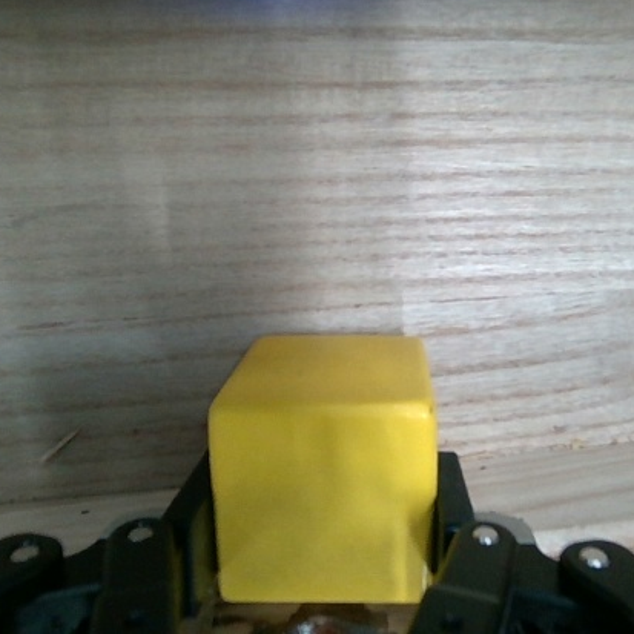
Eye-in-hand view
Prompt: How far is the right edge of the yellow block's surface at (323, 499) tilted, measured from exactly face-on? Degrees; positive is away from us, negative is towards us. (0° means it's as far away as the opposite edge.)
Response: -6

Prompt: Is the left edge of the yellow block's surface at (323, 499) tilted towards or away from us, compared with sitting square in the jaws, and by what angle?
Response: Away from us by 2°

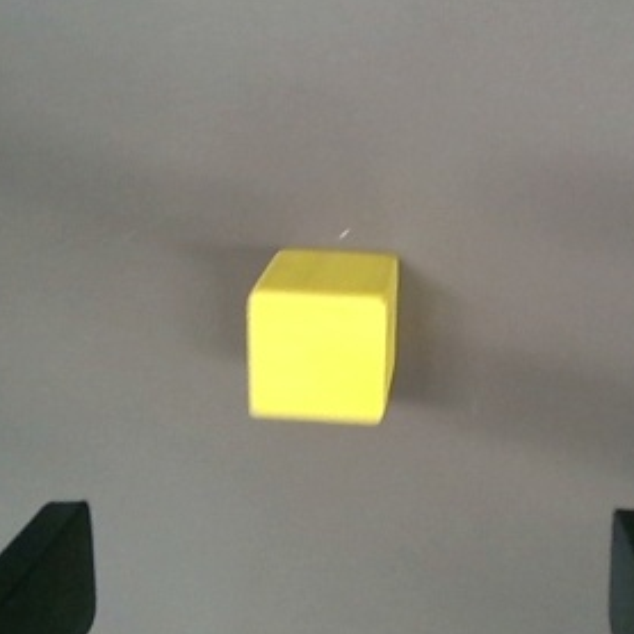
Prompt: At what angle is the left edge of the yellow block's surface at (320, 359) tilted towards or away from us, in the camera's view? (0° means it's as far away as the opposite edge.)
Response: Away from us by 10°

